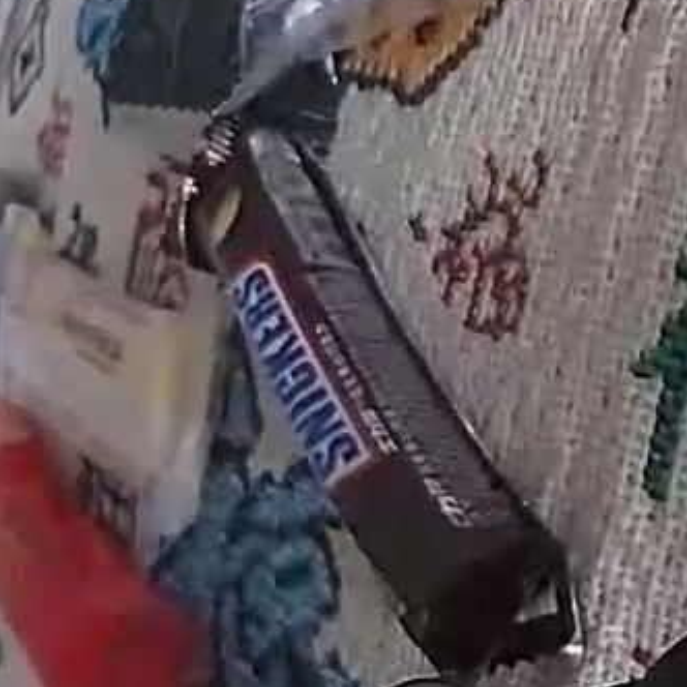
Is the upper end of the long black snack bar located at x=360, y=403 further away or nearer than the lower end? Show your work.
Ends: upper x=220, y=123; lower x=529, y=668
Axis, lower to upper (right, down, forward): [-0.38, -0.67, 0.63]
Result: Further away.
